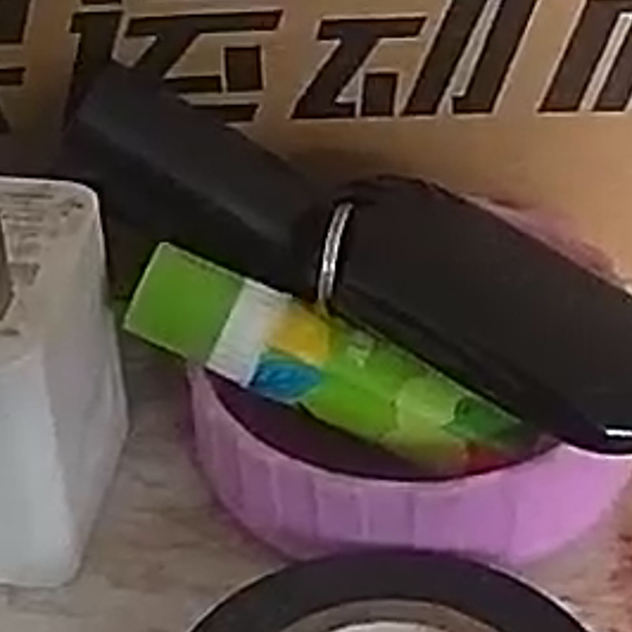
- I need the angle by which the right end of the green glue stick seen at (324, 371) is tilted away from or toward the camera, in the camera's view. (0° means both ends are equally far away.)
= away by 2°
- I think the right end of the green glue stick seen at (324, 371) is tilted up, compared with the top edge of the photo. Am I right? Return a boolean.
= false
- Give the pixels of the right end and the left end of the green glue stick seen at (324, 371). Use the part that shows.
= (514, 459) and (135, 283)
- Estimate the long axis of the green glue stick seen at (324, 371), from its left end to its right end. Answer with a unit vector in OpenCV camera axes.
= (0.91, 0.42, 0.01)
